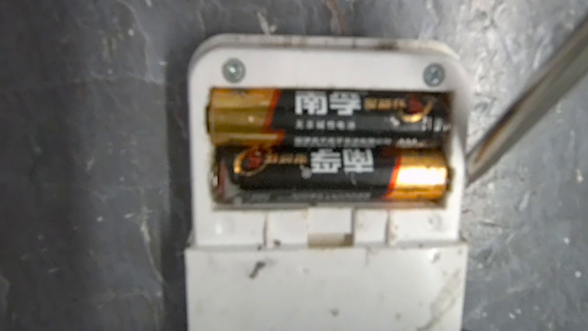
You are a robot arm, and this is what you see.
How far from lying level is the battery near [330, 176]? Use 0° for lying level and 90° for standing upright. 1°
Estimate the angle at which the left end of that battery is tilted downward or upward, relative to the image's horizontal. down by 1°
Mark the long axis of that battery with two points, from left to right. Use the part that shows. [213, 179] and [449, 174]
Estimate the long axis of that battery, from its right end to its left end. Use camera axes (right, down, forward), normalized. x=-1.00, y=0.01, z=-0.05
